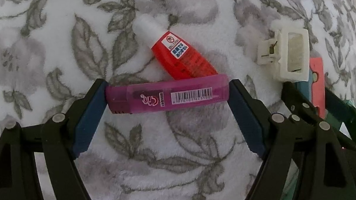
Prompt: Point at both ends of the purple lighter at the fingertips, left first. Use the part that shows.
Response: x=106, y=101 and x=229, y=86

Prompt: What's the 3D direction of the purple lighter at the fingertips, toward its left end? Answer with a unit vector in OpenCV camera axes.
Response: x=-0.99, y=0.14, z=-0.05

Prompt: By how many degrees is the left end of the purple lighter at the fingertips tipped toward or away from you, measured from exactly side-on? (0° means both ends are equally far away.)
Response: 0 deg

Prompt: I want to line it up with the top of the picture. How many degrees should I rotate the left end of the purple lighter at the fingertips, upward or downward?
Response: Turn it upward by 7 deg

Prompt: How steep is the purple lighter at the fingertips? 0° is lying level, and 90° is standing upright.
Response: 8 deg

